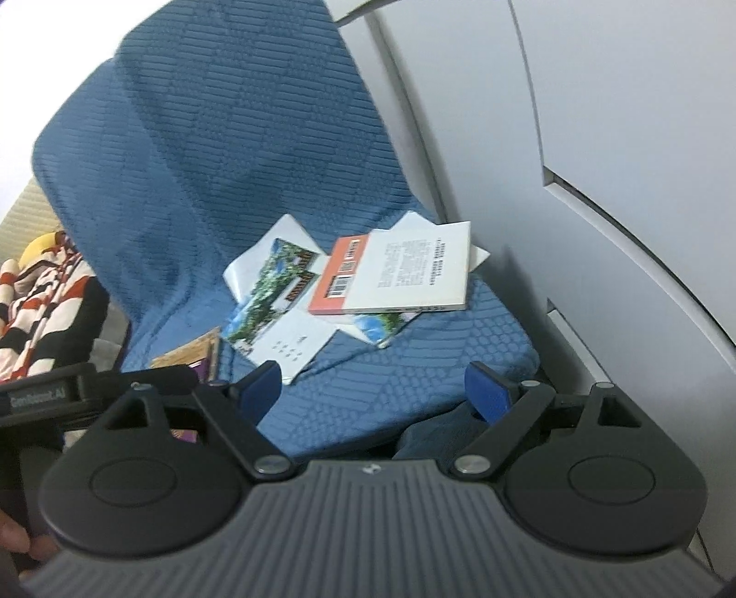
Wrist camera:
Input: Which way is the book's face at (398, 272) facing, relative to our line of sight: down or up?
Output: Up.
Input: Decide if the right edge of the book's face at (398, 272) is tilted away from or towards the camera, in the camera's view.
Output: Towards.
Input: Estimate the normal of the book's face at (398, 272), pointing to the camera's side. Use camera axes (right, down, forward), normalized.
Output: [-0.34, -0.63, -0.70]
